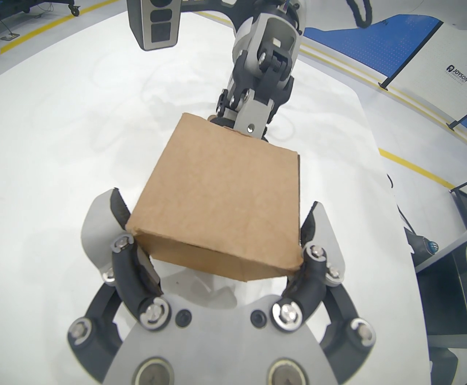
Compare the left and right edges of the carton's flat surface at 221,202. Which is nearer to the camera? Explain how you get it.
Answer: Normal (right, down, forward): x=0.27, y=-0.52, z=-0.81
Result: the left edge
